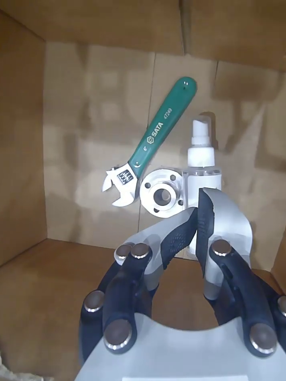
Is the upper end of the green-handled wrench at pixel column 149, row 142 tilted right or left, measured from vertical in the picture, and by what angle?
right by 32°

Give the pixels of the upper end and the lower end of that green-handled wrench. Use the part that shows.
column 191, row 77 and column 111, row 204

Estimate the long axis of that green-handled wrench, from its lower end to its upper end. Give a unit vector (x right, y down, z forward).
(0.51, -0.82, -0.26)

